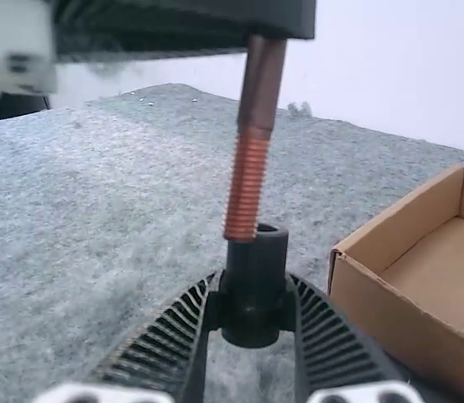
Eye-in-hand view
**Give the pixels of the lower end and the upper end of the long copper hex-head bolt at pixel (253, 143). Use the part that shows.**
(237, 241) and (269, 37)

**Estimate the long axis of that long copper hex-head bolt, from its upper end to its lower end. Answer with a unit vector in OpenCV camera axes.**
x=-0.15, y=0.97, z=0.17

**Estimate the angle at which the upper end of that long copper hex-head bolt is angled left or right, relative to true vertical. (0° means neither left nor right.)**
right by 12 degrees

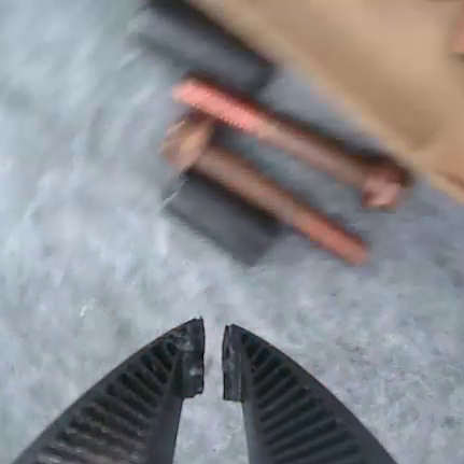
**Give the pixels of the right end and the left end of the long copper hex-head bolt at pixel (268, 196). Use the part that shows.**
(366, 259) and (167, 132)

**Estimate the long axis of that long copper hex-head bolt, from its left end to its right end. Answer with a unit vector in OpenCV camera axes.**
x=0.83, y=0.50, z=0.24

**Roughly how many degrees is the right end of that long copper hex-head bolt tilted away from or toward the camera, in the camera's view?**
away from the camera by 16 degrees

